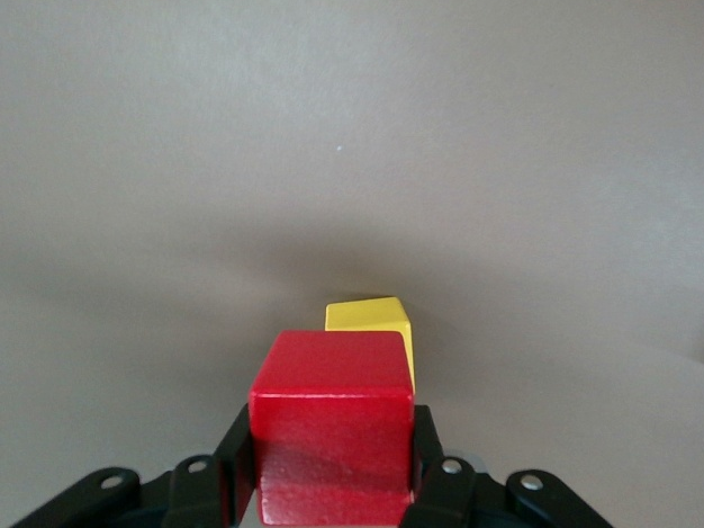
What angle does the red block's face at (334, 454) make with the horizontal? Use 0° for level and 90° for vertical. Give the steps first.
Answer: Normal (right, down, forward): (-0.02, 0.15, -0.99)
Up: (0.05, 0.23, -0.97)
Result: 6°
